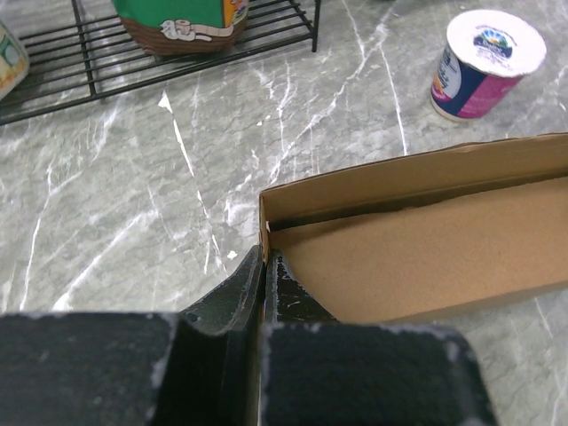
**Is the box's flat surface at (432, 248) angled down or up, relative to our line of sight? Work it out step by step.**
Normal (right, down, forward): [0.03, -0.40, -0.92]
Result: up

